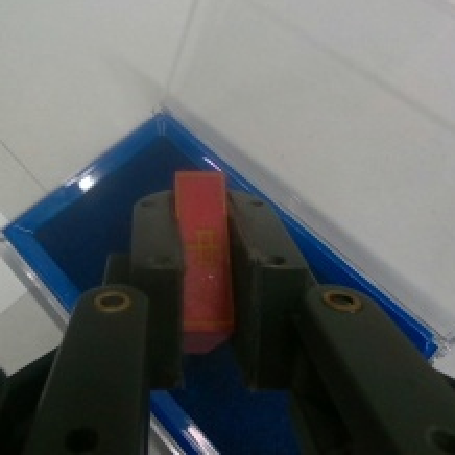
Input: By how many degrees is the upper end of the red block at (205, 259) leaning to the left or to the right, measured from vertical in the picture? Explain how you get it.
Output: Ends: upper (199, 171); lower (211, 351)
Result: 4° to the left
